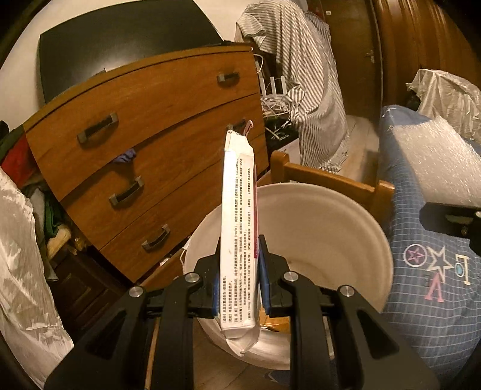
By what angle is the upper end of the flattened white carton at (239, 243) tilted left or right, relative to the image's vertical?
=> 0°
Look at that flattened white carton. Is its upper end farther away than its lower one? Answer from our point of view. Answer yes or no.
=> Yes
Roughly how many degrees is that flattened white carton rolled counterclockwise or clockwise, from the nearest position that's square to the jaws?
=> 0°
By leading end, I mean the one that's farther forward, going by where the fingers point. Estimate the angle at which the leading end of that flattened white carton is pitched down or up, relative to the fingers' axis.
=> Up by 53°
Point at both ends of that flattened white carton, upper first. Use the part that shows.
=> (239, 130) and (239, 354)
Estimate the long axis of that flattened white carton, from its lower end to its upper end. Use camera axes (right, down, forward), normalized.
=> (0.00, -0.92, 0.38)
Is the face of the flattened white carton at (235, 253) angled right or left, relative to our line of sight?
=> Right
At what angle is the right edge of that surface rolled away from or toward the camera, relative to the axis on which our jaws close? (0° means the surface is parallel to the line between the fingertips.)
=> Away by 19°
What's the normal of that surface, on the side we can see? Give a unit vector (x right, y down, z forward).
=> (0.32, -0.36, -0.88)
